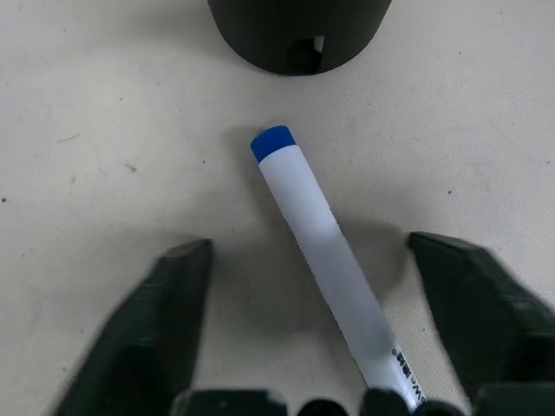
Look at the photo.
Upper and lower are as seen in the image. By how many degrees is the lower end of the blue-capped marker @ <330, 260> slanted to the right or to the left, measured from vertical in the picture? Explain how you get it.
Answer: Ends: lower <404, 413>; upper <267, 129>
Result: Right by 26 degrees.
